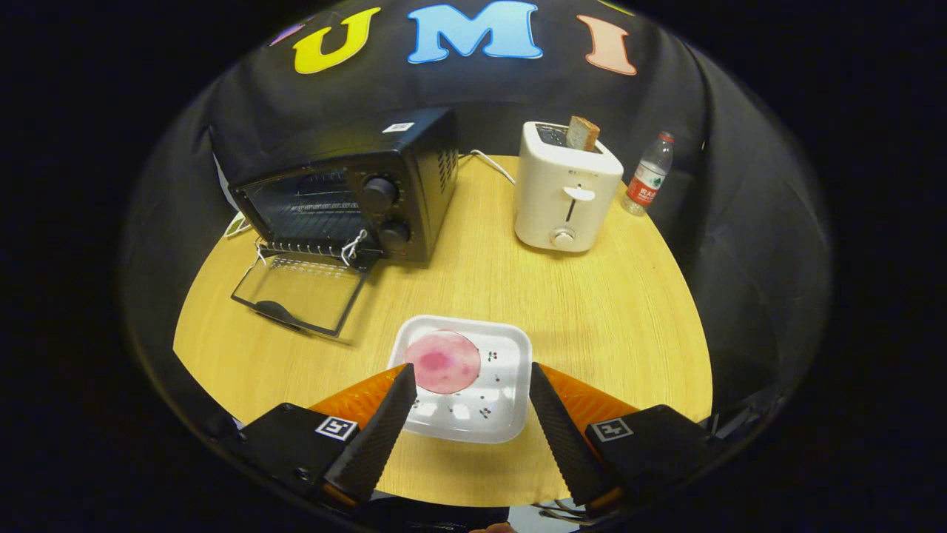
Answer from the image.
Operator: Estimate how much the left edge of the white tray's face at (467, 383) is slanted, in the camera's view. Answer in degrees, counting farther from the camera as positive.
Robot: 3
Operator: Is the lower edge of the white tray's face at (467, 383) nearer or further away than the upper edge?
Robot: Nearer
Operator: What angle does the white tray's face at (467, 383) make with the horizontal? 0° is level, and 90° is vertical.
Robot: 0 degrees
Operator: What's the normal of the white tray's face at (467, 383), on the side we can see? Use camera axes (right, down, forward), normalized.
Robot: [-0.03, -0.65, -0.76]
